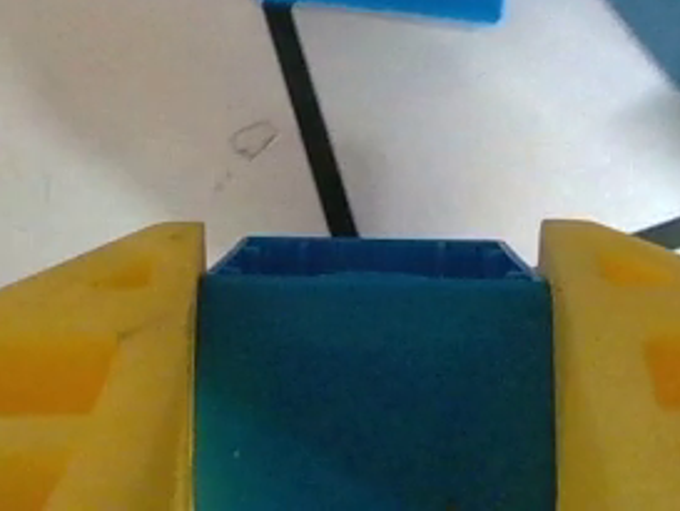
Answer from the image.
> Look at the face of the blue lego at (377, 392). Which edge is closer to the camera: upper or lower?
Upper.
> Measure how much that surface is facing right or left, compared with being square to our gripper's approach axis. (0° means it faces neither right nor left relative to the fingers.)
2 degrees left.
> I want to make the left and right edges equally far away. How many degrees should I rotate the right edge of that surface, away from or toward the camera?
0 degrees.
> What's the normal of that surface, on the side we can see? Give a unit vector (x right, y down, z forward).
(-0.03, 0.18, -0.98)
